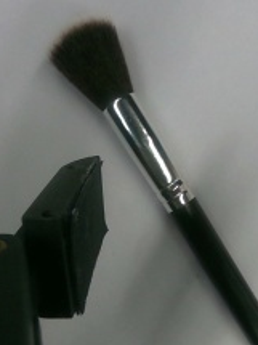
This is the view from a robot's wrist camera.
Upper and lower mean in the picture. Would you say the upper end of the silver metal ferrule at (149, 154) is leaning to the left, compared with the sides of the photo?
Yes.

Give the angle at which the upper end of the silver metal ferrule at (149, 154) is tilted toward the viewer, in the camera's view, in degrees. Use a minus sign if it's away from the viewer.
-2

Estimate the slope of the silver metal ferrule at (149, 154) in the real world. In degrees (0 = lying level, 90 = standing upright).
0°.

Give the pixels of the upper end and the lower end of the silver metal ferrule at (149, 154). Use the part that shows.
(115, 99) and (181, 207)

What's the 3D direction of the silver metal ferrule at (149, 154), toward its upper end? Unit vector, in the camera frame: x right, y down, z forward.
(-0.53, -0.85, 0.02)

